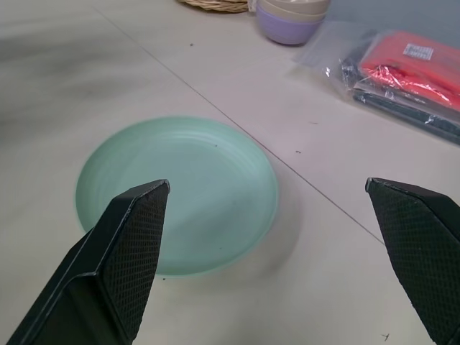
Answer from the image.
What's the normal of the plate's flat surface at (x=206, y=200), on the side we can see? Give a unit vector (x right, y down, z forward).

(0.11, -0.69, -0.71)

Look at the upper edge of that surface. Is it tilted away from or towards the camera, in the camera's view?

Away.

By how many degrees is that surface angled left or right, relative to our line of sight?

4 degrees right.

